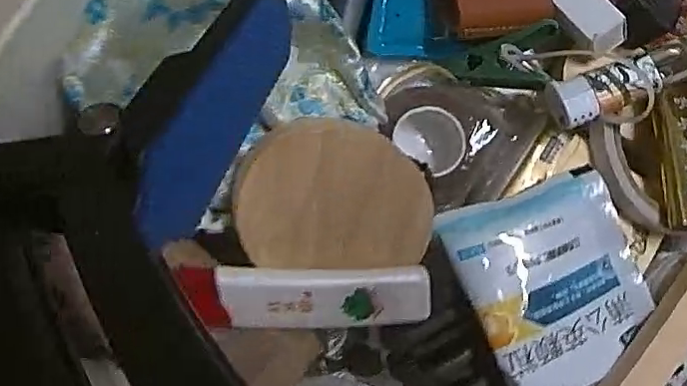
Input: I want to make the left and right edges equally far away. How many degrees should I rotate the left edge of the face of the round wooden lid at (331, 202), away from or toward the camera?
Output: Turn it 5° away from the camera
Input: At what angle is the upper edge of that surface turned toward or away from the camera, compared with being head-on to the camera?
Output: 9° toward
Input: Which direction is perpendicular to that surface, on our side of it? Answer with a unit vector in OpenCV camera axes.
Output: (0.11, 0.14, -0.98)
